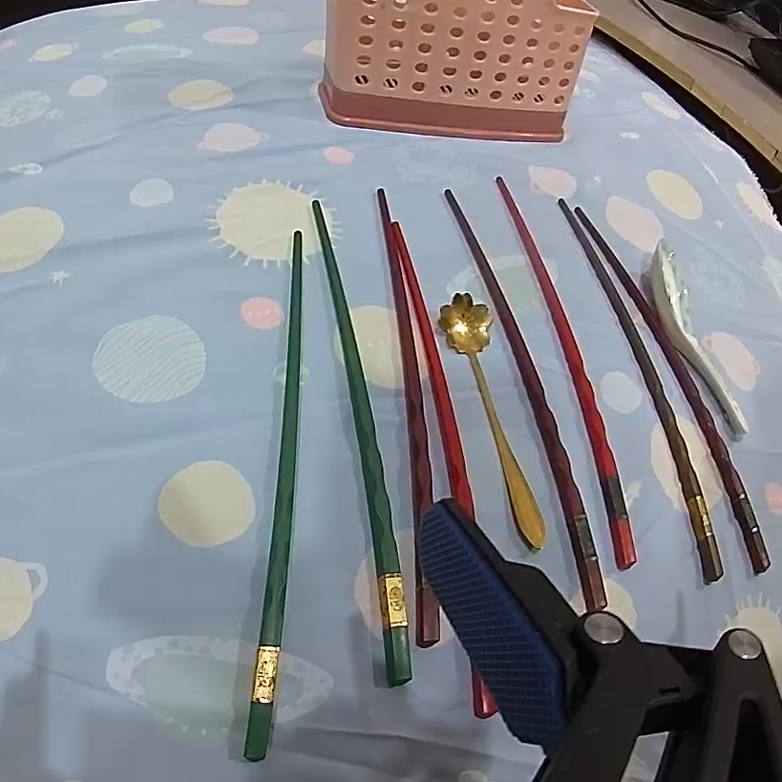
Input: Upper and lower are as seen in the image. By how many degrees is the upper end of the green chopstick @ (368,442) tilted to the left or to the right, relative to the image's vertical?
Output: 10° left.
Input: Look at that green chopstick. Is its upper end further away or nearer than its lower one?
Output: Further away.
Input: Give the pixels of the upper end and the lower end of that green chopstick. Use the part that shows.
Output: (314,200) and (400,685)
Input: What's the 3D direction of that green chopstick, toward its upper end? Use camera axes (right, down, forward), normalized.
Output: [-0.20, -0.83, 0.52]
